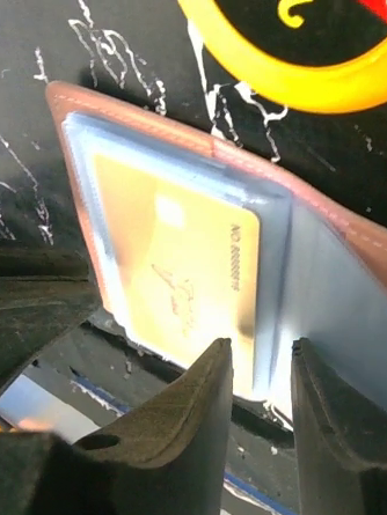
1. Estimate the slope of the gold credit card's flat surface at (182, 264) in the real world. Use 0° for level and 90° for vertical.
4 degrees
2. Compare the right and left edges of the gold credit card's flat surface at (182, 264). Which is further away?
left
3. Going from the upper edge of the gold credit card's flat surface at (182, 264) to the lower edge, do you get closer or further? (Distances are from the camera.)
further
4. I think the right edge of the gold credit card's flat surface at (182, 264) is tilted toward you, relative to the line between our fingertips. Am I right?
yes
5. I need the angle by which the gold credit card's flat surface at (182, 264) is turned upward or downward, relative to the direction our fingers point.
up by 5 degrees
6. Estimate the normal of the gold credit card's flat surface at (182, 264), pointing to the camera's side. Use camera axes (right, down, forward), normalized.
[-0.58, 0.59, -0.57]
